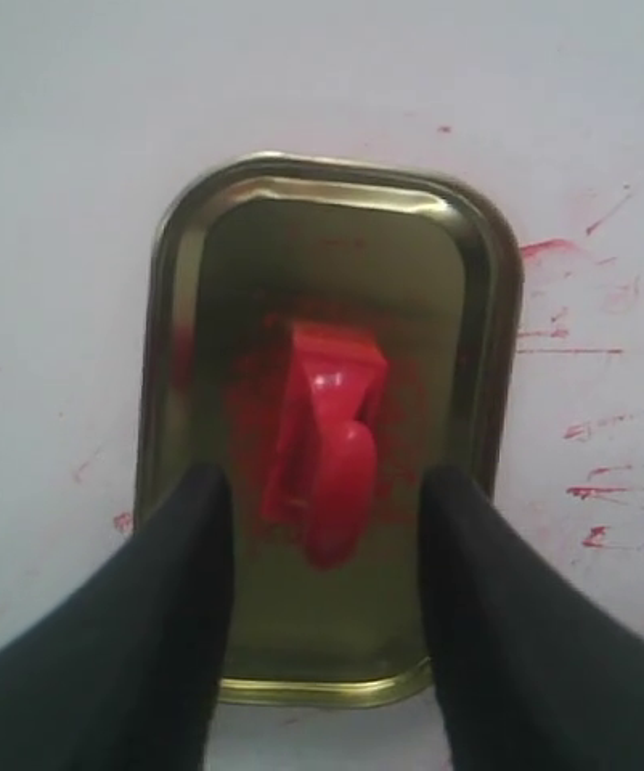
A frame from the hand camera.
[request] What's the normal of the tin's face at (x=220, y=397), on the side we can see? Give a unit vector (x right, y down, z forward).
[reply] (0.08, 0.22, -0.97)
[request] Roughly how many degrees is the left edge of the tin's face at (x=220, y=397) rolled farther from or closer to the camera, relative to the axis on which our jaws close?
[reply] Closer by 4 degrees.
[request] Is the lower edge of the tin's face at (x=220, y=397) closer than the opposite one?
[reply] No.
